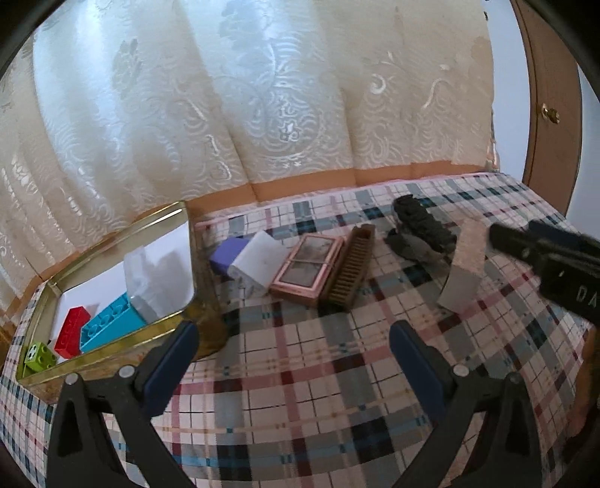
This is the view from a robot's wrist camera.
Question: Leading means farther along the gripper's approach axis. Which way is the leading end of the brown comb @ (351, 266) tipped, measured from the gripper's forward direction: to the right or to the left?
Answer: right

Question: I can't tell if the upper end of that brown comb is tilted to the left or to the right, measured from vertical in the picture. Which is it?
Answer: right

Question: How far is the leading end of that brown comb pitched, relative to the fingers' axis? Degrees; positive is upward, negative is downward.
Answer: 31

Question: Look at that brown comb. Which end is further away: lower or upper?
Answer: upper

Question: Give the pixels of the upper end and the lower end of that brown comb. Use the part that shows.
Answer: (367, 222) and (333, 310)

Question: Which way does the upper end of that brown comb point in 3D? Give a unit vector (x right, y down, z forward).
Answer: [0.41, -0.61, 0.68]

